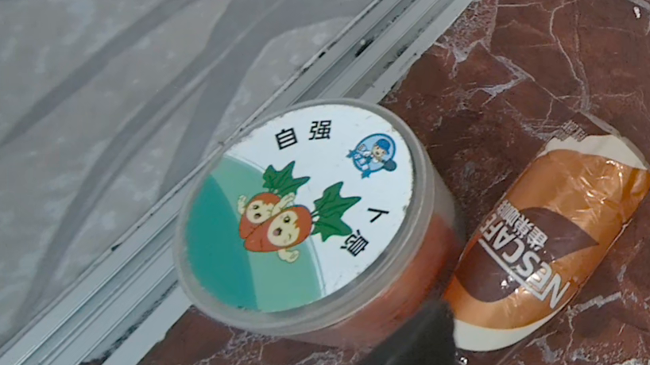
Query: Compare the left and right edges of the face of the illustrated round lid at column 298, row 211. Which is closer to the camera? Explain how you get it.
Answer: Normal (right, down, forward): [-0.36, -0.33, -0.87]
Result: right
